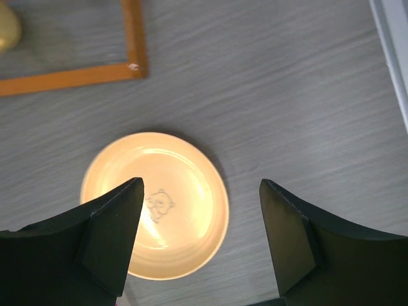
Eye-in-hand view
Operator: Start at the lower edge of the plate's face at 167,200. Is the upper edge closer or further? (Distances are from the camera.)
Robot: Closer.
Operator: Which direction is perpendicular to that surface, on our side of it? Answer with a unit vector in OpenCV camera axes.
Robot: [-0.04, 0.11, -0.99]
